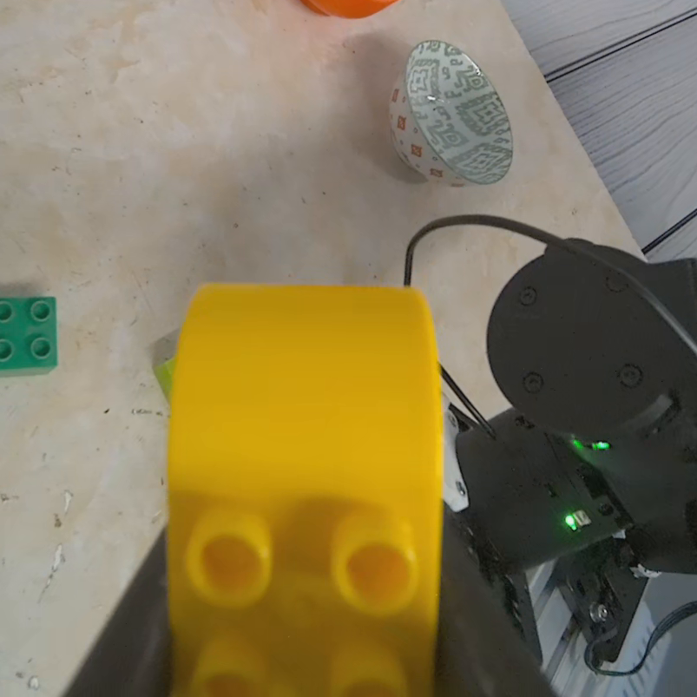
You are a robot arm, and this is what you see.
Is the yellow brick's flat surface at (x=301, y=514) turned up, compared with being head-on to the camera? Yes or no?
no
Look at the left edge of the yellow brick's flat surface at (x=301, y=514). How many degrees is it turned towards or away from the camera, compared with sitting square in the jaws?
0 deg
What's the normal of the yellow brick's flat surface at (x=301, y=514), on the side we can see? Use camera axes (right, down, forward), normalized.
[0.09, 0.19, -0.98]
